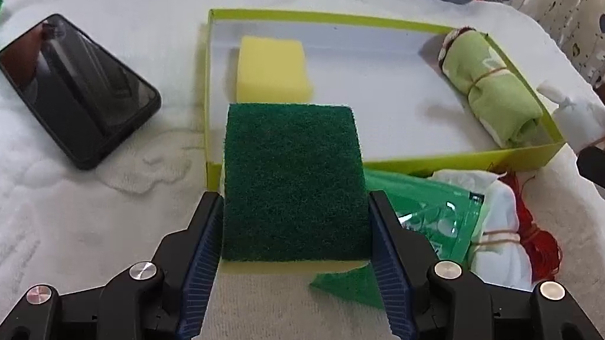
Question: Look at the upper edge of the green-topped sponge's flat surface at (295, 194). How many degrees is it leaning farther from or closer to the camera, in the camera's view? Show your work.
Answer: Normal (right, down, forward): [0.09, -0.35, -0.93]
Result: 17 degrees farther from the camera

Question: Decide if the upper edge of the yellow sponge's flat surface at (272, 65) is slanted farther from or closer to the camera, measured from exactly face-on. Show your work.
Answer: Normal (right, down, forward): [0.20, -0.56, -0.81]
Result: farther from the camera

